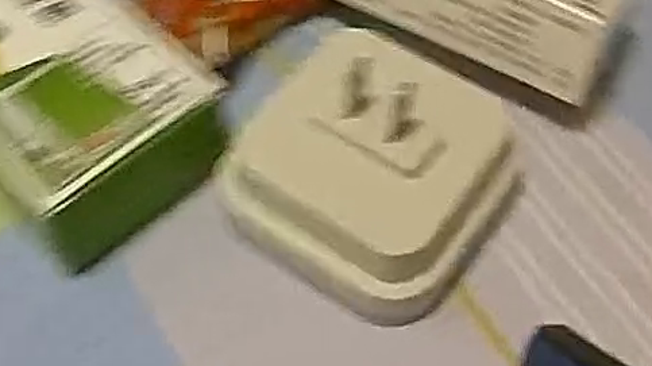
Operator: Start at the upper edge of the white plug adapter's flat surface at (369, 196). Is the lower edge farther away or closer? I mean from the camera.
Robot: closer
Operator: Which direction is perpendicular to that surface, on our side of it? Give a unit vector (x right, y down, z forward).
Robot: [0.04, -0.53, -0.85]
